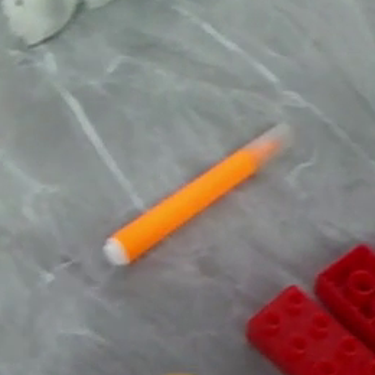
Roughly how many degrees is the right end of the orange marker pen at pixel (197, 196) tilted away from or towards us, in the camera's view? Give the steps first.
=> Ends: right (290, 132); left (107, 260)
Axis, left to right (right, down, forward): x=0.76, y=-0.49, z=0.42
Result: Away by 26 degrees.
